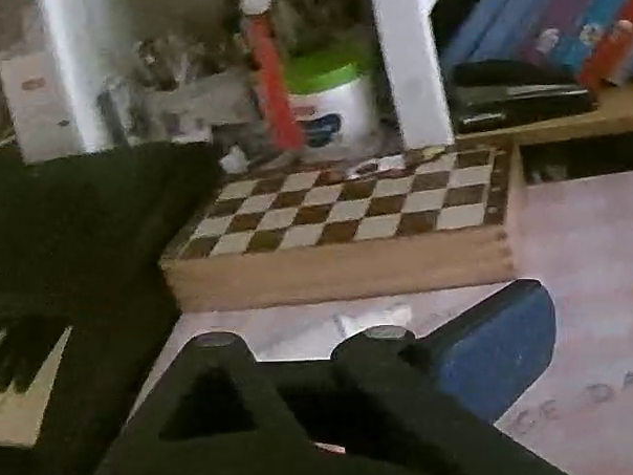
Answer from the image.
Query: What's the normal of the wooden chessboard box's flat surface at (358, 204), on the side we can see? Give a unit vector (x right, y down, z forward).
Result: x=-0.30, y=-0.84, z=-0.46
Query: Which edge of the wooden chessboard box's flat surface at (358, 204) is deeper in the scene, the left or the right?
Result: left
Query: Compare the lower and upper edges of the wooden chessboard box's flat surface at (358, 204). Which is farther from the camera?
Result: upper
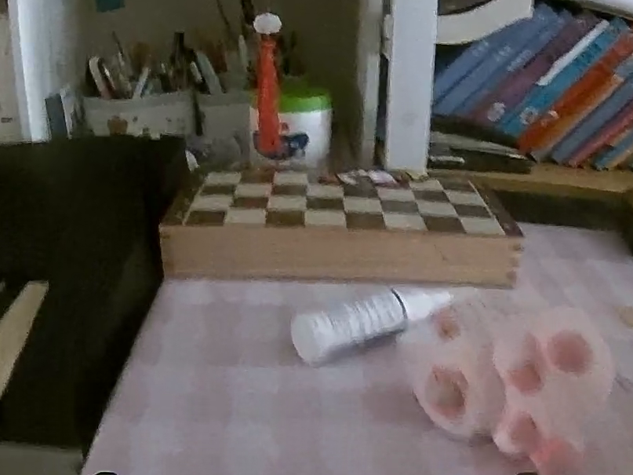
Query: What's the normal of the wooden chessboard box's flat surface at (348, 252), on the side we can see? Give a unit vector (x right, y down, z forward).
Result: x=0.00, y=0.30, z=-0.95
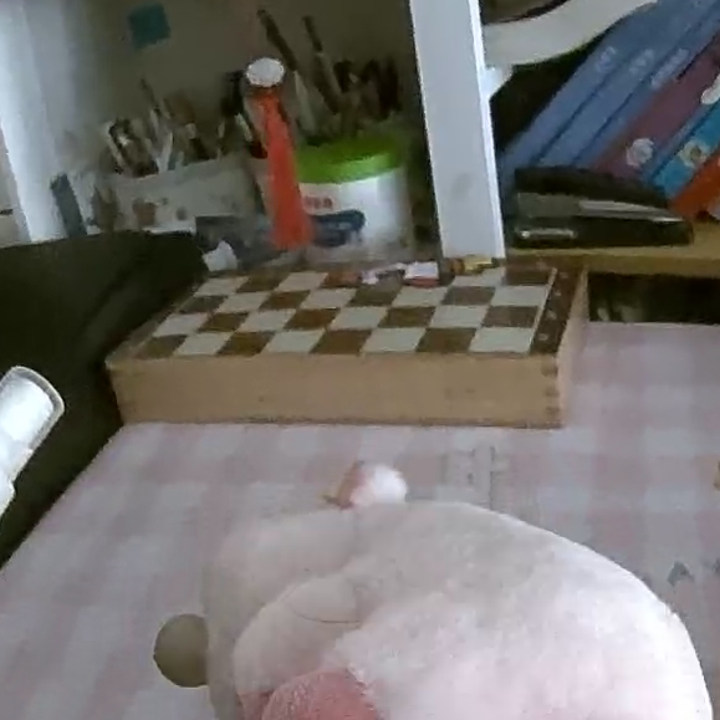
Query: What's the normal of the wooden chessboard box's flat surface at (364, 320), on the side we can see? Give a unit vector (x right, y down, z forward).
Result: x=-0.16, y=-0.88, z=-0.45
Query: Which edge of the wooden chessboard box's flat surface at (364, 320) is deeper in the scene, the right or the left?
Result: left
